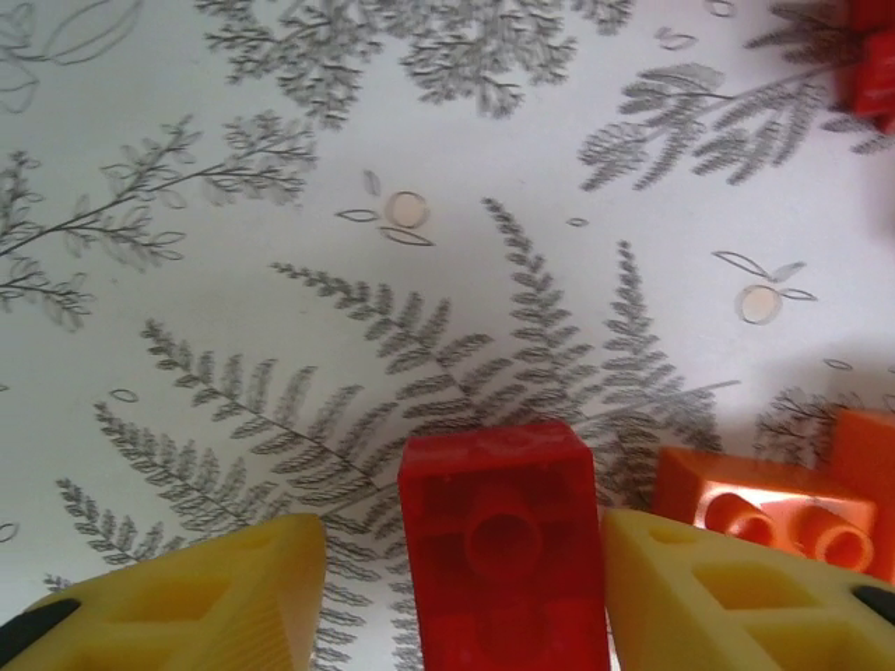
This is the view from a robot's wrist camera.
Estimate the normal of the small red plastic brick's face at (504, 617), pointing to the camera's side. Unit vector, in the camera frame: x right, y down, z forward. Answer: (0.03, 0.03, -1.00)
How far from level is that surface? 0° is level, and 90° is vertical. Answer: 4°.
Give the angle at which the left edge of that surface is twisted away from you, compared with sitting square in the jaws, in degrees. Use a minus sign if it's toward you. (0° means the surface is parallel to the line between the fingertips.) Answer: -3
